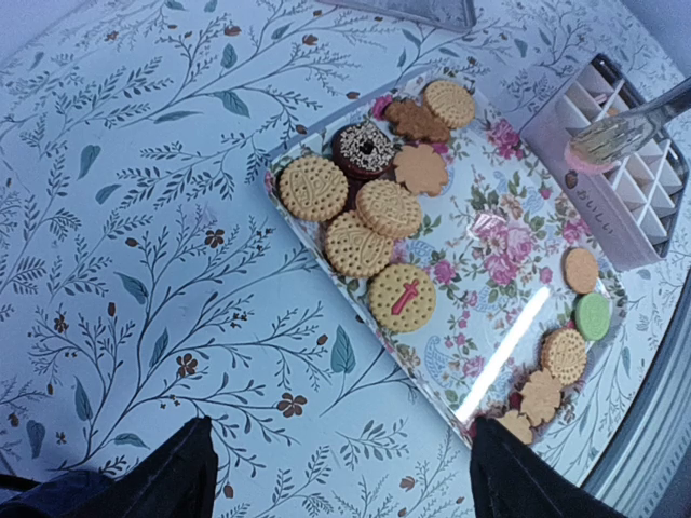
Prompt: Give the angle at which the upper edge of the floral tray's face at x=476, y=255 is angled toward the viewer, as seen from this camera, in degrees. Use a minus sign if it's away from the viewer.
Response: -14

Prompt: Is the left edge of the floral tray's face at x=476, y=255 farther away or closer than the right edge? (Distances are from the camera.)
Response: closer

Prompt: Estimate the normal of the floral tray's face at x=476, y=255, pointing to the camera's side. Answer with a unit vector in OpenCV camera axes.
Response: [0.16, -0.21, -0.96]

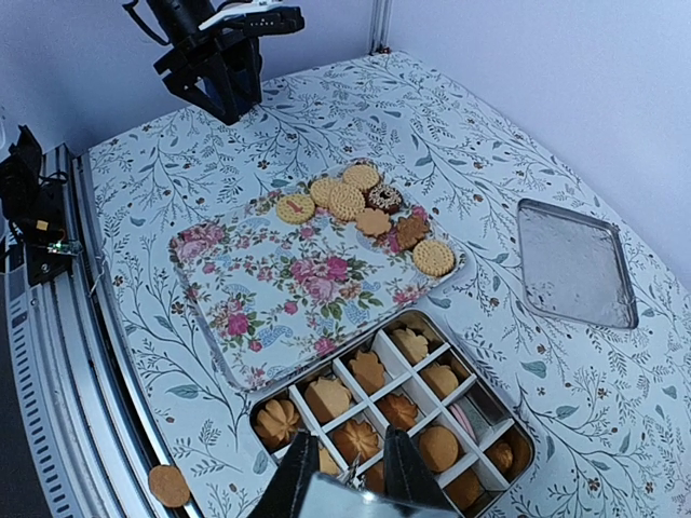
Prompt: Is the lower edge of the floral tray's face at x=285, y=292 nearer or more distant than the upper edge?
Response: nearer

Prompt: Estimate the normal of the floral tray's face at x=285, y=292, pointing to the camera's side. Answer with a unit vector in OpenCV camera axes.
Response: [0.06, -0.57, -0.82]

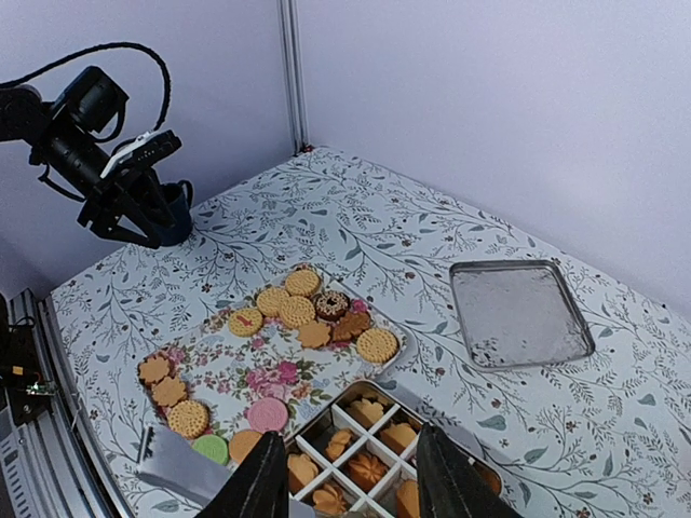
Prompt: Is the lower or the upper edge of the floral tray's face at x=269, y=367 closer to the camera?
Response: lower

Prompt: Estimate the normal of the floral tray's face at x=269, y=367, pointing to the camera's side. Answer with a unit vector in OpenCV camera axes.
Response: [-0.04, -0.75, -0.66]

